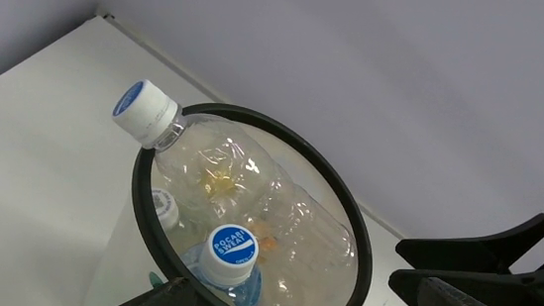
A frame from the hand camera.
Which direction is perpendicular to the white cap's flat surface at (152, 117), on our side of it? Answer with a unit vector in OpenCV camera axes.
[0.62, 0.42, -0.66]
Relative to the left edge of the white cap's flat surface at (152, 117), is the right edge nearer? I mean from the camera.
No.
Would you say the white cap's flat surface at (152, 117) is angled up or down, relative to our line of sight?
Down.
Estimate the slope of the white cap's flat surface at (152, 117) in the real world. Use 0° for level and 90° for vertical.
62°.
